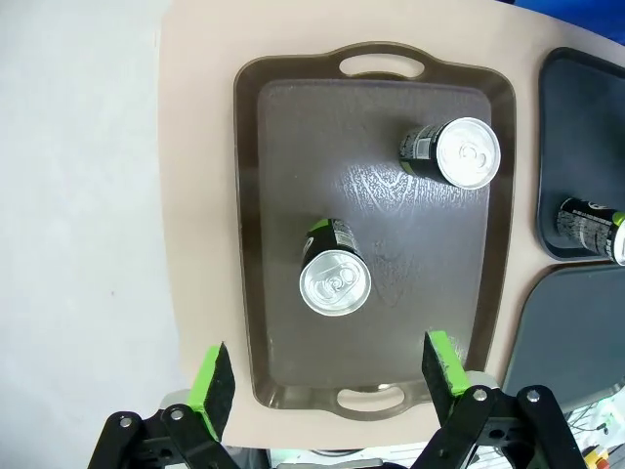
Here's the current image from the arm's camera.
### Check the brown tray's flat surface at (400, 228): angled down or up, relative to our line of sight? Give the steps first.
Normal (right, down, forward): x=0.00, y=0.24, z=-0.97
Result: Down.

